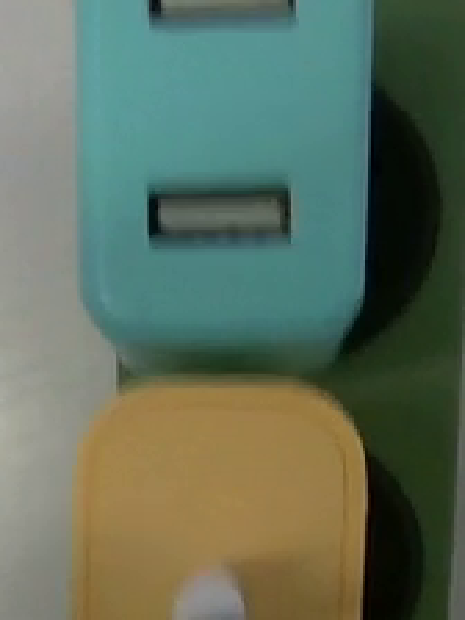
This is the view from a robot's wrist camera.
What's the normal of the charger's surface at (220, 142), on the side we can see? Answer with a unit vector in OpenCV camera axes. x=0.00, y=-0.05, z=-1.00
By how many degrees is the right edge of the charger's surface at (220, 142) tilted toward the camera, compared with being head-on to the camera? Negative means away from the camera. 1
